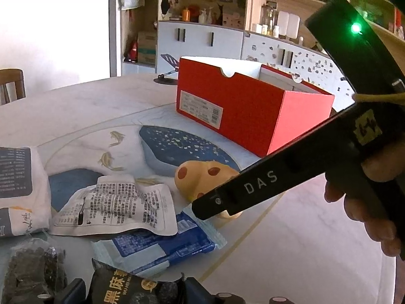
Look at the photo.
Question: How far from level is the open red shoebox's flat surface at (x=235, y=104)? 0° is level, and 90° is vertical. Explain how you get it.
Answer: Normal (right, down, forward): (-0.69, 0.22, -0.69)
Up: (0.17, -0.87, -0.47)
Result: 89 degrees

